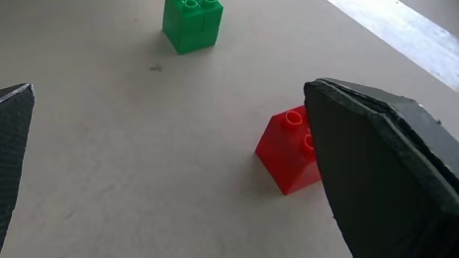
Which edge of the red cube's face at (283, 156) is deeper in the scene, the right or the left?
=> the left edge
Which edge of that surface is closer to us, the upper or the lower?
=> the upper edge
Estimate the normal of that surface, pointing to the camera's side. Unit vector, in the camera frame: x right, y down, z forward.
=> x=-0.82, y=0.30, z=-0.48
